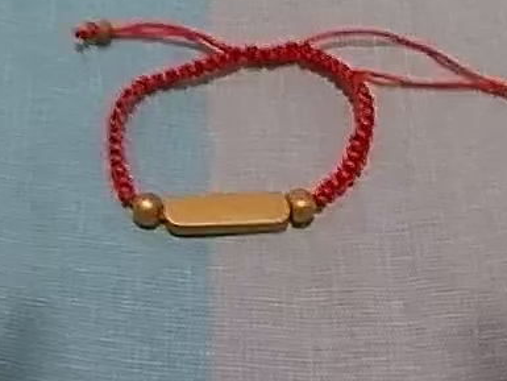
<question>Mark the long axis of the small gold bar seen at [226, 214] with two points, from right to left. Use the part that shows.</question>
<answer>[288, 210] and [163, 217]</answer>
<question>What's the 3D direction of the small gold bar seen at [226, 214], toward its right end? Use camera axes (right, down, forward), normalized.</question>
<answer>(1.00, -0.07, 0.03)</answer>
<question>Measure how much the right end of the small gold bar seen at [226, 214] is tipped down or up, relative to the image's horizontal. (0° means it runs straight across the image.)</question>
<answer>Up by 3°</answer>
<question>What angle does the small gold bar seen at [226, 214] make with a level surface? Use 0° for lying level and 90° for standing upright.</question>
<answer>1°</answer>
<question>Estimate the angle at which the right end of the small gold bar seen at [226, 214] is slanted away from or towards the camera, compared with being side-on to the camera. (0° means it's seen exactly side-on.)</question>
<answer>0°</answer>
